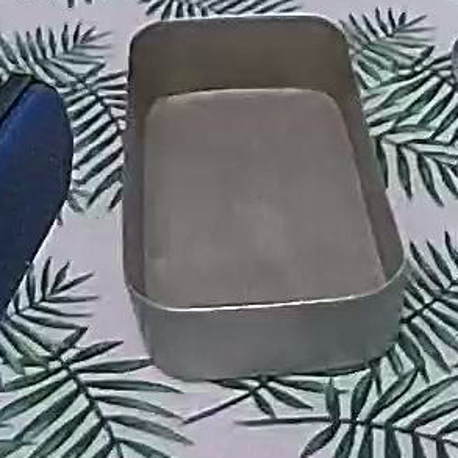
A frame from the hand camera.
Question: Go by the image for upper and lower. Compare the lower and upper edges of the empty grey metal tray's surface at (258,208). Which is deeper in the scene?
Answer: upper

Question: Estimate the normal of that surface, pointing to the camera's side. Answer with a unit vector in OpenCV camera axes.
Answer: (-0.05, -0.66, -0.75)

